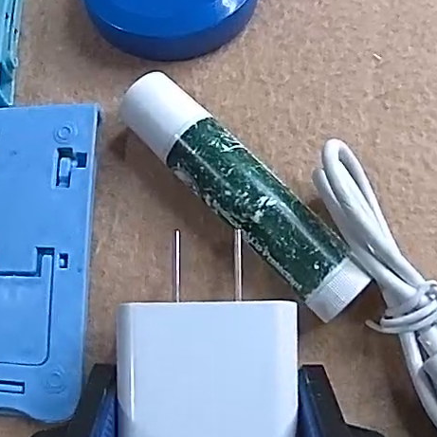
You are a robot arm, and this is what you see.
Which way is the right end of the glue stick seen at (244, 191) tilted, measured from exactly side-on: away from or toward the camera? Toward the camera
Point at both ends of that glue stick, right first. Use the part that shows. (353, 299) and (133, 85)
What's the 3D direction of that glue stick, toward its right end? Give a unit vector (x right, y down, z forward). x=0.69, y=0.69, z=-0.23
